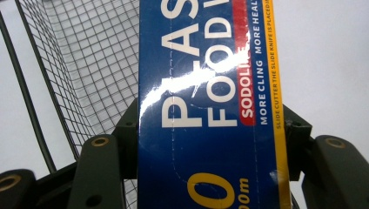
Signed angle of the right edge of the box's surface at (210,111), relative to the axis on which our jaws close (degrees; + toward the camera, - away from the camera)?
5

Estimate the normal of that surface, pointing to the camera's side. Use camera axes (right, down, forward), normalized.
[-0.08, -0.13, -0.99]

